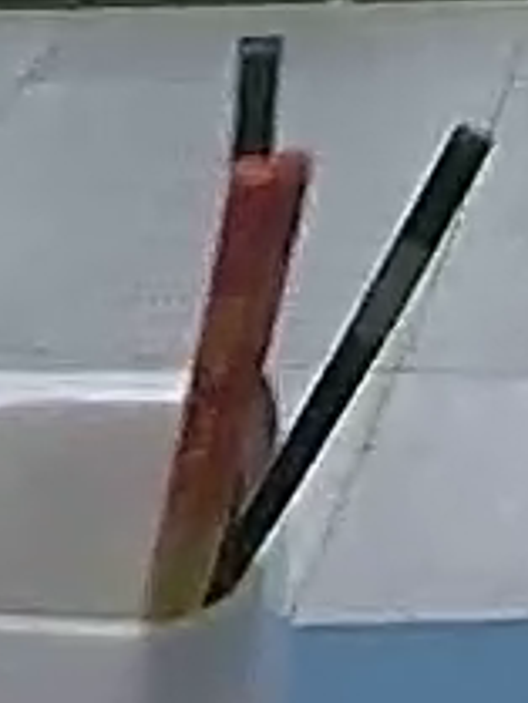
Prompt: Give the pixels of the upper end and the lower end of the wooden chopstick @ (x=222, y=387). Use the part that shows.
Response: (x=275, y=149) and (x=165, y=624)

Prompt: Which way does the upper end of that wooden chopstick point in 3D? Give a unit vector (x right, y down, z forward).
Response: [0.16, -0.67, -0.73]

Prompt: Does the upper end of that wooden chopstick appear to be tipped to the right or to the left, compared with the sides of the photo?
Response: right

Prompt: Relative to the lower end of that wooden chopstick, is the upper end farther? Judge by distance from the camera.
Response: no

